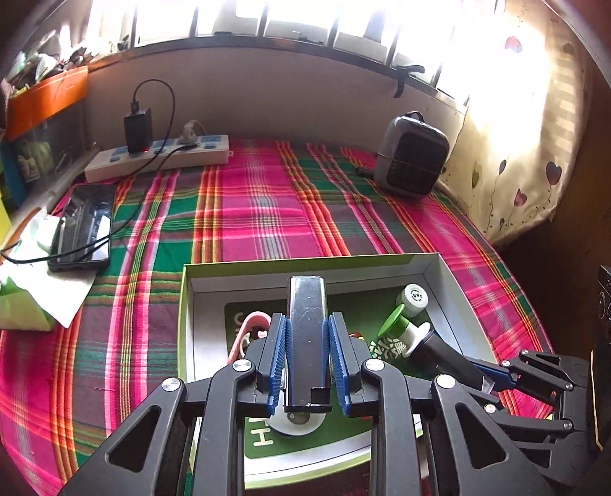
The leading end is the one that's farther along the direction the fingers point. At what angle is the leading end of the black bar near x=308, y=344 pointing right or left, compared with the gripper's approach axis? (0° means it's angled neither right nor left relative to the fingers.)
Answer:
0 deg.
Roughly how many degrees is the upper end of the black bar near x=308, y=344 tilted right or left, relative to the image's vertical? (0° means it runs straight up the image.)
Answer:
Left by 1 deg.
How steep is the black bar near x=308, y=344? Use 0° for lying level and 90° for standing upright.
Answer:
2 deg.
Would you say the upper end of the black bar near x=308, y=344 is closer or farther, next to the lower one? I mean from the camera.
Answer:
Farther.
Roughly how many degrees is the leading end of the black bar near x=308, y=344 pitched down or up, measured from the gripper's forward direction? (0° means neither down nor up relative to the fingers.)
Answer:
Up by 30 deg.
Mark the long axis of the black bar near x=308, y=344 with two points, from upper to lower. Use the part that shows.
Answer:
x=307, y=275 and x=308, y=413
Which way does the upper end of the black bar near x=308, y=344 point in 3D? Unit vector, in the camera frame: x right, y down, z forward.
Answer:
x=0.00, y=-0.67, z=0.74
